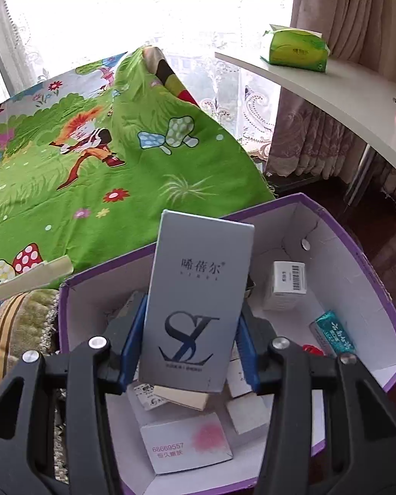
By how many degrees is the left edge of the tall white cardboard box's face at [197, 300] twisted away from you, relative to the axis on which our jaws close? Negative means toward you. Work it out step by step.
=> Normal (right, down, forward): x=0.00, y=-0.04, z=-1.00
Line between the fingertips: x=1.00, y=0.00, z=0.03
Result: 2
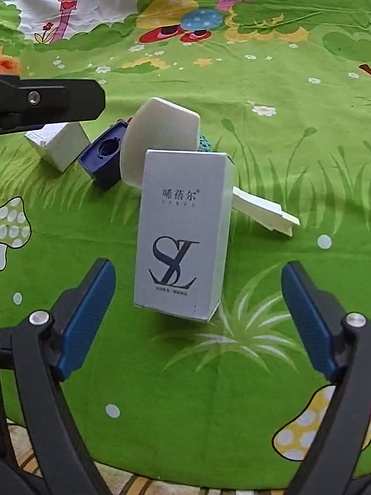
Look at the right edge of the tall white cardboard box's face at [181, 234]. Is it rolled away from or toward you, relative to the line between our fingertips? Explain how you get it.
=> Normal (right, down, forward): x=-0.29, y=0.13, z=-0.95
Line between the fingertips: x=1.00, y=0.01, z=-0.05
Result: Toward me
